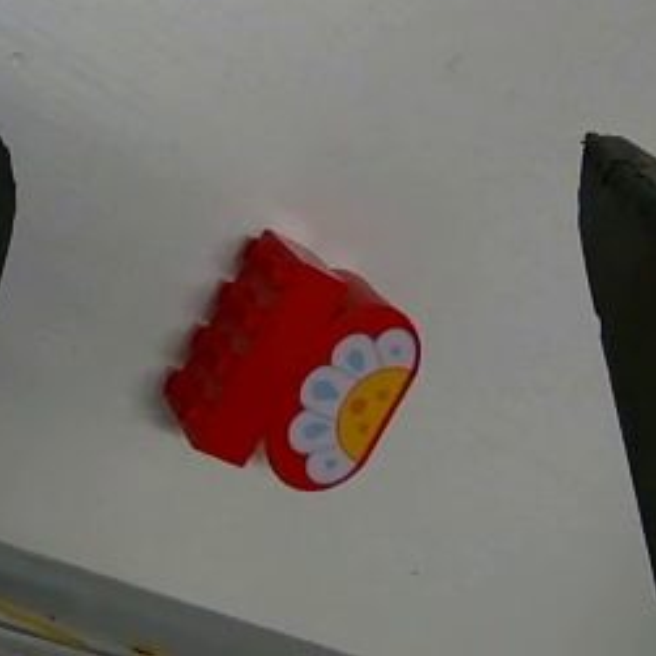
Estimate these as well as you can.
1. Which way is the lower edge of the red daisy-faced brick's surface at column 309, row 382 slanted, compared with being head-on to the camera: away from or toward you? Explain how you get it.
Normal (right, down, forward): [0.38, 0.39, -0.84]
Result: away from me
